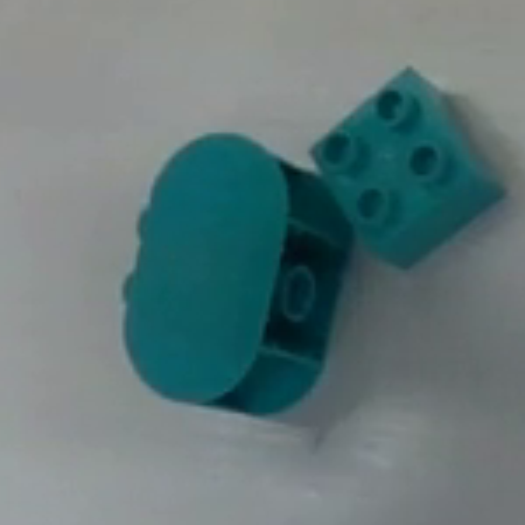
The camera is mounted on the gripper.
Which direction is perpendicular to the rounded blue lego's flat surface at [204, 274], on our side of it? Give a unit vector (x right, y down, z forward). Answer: [-0.51, -0.19, -0.84]
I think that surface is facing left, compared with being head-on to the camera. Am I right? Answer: yes
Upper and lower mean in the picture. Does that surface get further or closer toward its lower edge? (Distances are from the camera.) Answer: closer
